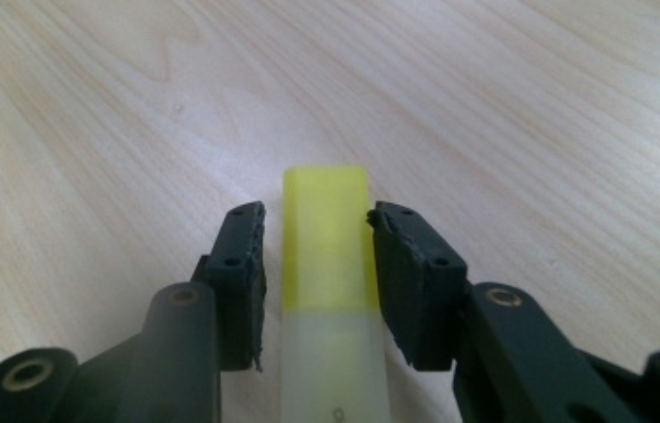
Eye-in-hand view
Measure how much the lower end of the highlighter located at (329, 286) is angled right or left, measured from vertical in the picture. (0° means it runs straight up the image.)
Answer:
right by 3 degrees
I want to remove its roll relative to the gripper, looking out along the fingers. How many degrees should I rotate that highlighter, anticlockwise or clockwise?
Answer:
turn it clockwise by 1 degree
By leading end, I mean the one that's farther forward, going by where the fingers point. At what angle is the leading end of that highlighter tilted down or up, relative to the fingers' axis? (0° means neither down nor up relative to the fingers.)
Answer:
up by 47 degrees
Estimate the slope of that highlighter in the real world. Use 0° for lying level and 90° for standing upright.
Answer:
0 degrees
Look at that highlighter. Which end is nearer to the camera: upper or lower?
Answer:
the lower end
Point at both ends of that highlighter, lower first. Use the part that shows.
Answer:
(337, 422) and (322, 165)
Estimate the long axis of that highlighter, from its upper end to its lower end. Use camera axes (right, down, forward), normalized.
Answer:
[0.06, 0.91, -0.42]
